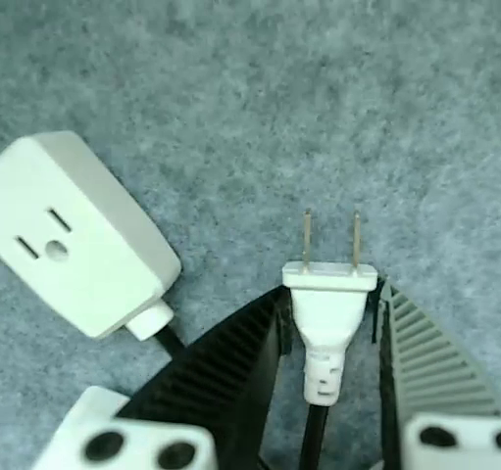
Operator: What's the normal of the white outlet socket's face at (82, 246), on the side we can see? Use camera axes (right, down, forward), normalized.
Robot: x=-0.11, y=0.28, z=-0.95
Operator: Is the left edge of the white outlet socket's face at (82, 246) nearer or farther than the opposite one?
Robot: farther
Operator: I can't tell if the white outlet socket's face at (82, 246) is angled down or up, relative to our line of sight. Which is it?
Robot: down
